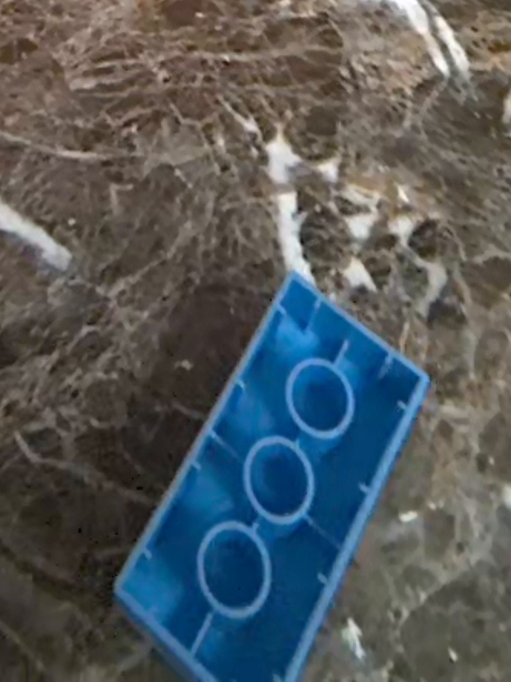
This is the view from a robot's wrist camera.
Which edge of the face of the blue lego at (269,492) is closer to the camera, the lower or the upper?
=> the lower edge
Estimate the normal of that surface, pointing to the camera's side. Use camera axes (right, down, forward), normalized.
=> [0.09, -0.34, -0.94]
